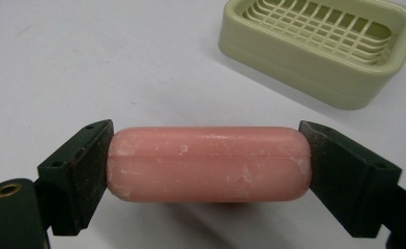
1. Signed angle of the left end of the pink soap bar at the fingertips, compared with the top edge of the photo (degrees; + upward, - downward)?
1
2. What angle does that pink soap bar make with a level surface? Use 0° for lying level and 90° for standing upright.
3°.
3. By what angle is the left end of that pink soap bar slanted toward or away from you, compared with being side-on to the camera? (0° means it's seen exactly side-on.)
5° toward me.
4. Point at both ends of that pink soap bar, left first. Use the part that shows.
<107, 164> and <310, 167>
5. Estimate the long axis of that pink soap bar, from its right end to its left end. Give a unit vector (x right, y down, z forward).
(-1.00, -0.01, -0.06)
